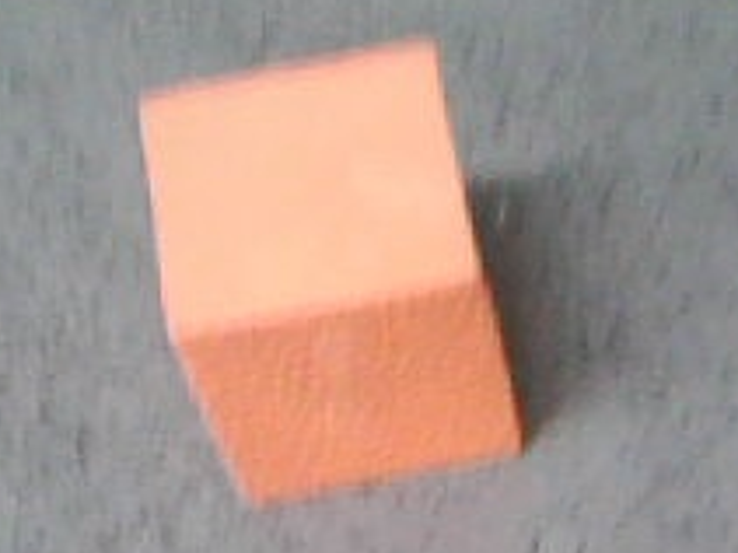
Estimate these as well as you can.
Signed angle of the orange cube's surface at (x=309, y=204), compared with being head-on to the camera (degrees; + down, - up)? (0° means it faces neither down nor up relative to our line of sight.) -43
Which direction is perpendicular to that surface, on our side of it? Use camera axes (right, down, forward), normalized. x=-0.16, y=-0.64, z=-0.75
